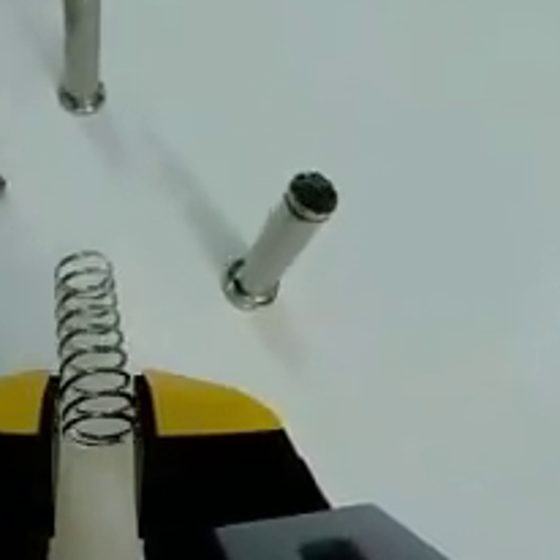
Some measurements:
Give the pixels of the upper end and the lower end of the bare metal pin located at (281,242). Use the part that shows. (323,176) and (235,306)
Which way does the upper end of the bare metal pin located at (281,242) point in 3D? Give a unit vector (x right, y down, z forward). (0.33, -0.42, -0.85)
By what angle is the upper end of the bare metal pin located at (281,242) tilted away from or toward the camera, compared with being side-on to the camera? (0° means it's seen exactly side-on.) Toward the camera by 56°.
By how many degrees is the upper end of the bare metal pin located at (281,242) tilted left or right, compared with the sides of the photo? Right by 34°.
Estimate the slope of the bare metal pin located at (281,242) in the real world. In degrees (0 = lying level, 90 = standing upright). 86°.
